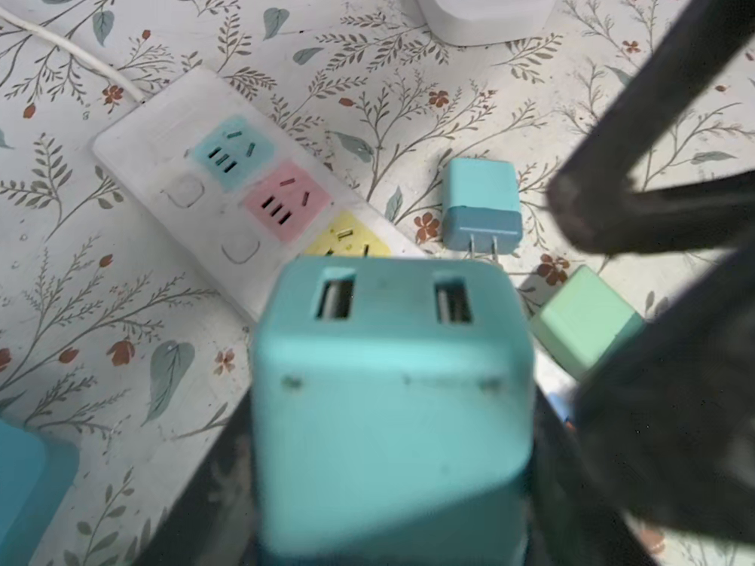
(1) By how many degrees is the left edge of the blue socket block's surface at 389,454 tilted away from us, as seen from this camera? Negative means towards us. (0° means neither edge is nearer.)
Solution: 1
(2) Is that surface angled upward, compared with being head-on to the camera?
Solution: No.
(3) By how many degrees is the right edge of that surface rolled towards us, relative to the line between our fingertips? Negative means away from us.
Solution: 1
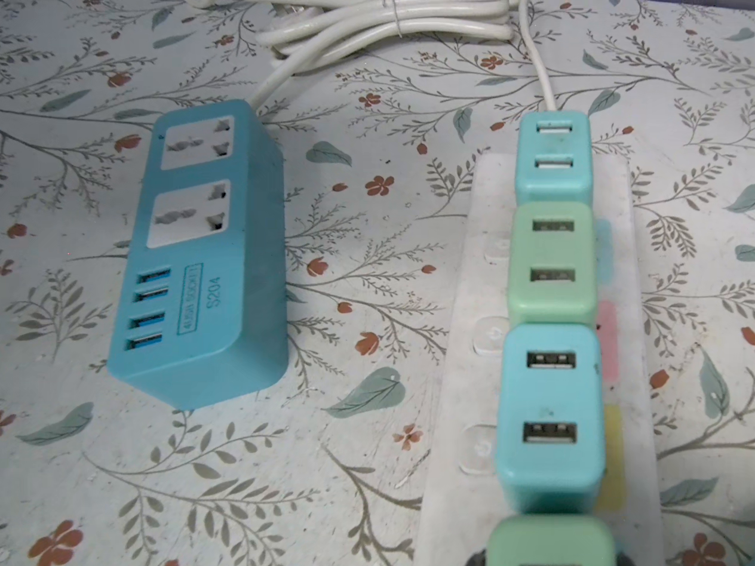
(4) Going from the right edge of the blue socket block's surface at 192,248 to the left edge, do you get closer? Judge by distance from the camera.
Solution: No.
